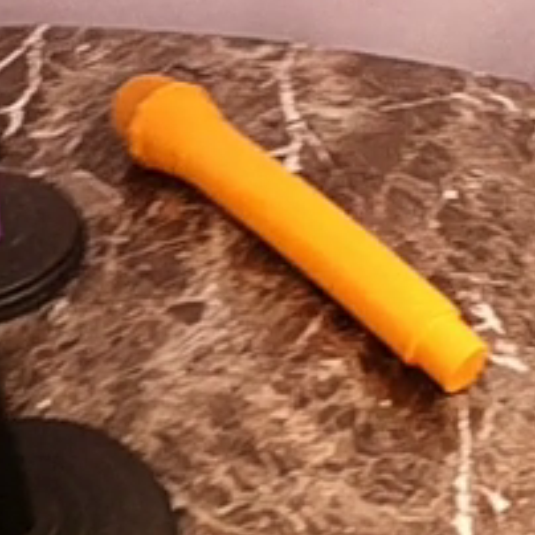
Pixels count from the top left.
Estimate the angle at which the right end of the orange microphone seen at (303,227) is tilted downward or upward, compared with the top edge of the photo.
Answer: Downward by 39 deg.
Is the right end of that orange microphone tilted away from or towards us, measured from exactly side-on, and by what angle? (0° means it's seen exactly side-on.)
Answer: Towards us by 35 deg.
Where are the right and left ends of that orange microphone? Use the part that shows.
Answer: (476,379) and (119,90)
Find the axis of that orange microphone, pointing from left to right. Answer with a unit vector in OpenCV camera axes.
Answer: [0.63, 0.55, -0.55]
